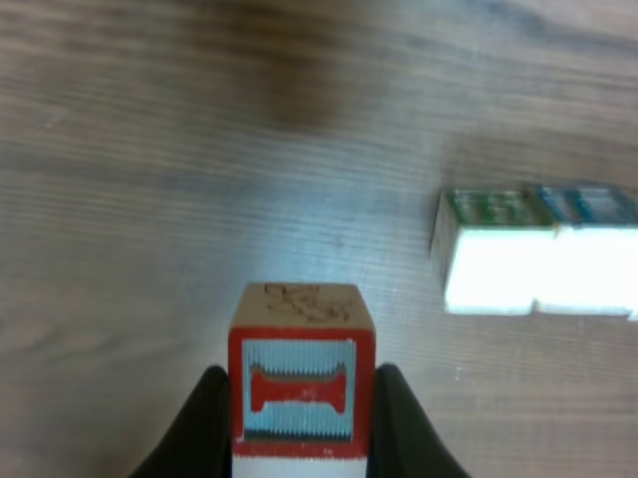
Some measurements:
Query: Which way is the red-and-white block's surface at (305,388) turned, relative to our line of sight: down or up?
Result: down
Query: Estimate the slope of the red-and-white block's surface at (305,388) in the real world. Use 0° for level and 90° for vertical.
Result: 27 degrees
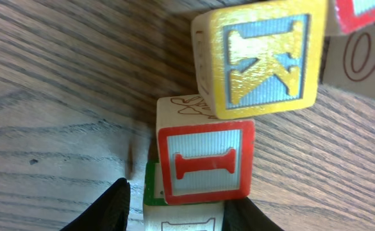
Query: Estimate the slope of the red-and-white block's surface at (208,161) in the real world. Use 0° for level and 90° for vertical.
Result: 3 degrees
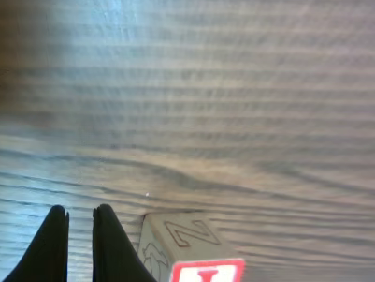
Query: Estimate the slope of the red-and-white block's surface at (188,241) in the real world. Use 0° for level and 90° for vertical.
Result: 89 degrees
